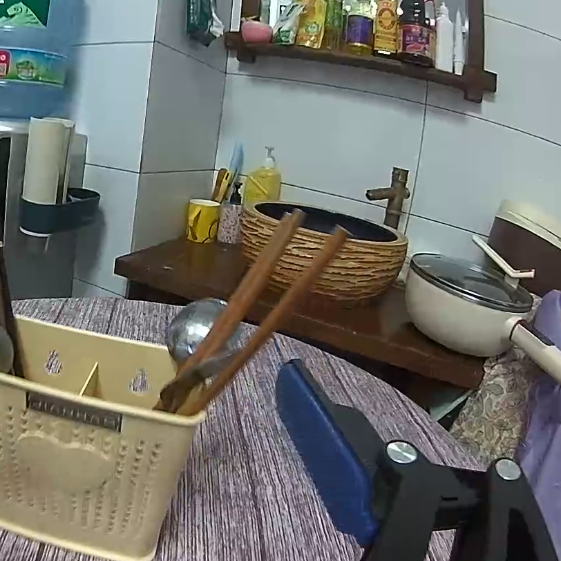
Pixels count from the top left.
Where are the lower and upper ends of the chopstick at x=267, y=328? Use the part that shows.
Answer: x=183, y=420 and x=344, y=229
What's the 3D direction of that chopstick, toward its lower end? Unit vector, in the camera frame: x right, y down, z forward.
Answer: x=-0.61, y=0.77, z=0.20
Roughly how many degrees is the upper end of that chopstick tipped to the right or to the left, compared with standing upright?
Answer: right by 25°
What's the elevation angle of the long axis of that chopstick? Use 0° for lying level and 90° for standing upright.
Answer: 65°
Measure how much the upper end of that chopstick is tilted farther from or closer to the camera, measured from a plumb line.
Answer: farther by 5°
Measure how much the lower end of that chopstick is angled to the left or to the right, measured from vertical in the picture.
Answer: left by 40°
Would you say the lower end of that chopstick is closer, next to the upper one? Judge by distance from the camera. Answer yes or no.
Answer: no
